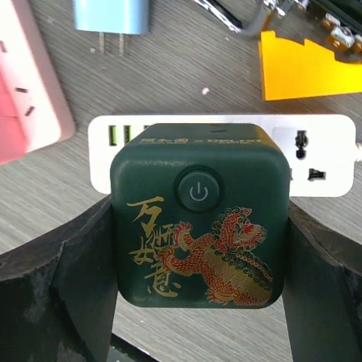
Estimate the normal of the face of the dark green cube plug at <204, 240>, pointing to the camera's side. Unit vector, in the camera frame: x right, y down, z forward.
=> (-0.08, 0.17, -0.98)
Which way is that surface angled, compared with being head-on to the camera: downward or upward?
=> Down.
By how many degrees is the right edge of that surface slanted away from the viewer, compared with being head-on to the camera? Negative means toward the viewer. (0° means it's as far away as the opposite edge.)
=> -1
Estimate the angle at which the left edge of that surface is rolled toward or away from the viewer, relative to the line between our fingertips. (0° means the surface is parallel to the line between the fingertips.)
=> 0 degrees.
